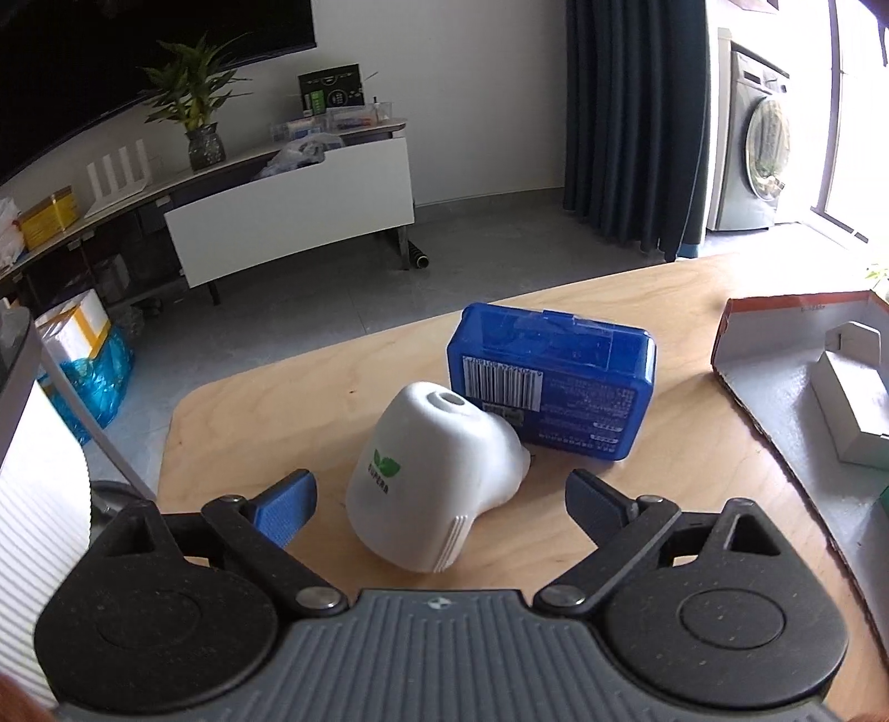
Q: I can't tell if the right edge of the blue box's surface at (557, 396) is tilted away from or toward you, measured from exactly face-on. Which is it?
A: Toward
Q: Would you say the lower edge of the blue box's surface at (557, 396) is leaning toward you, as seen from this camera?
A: Nope
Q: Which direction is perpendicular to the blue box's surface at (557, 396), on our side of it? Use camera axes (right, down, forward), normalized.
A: (-0.37, 0.58, -0.73)
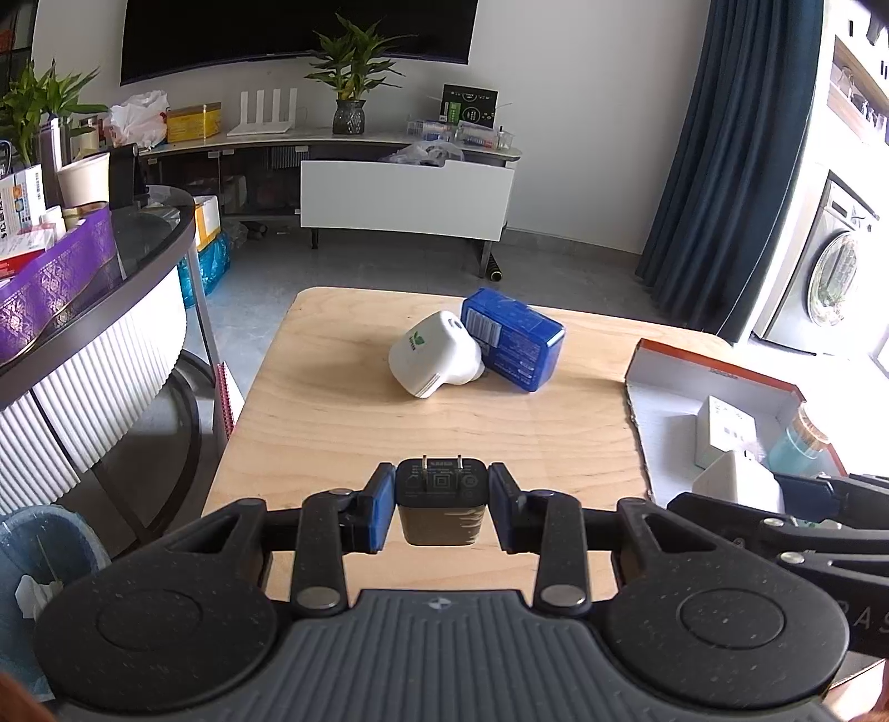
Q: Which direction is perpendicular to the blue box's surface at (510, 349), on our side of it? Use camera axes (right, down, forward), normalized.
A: (-0.65, 0.43, -0.63)
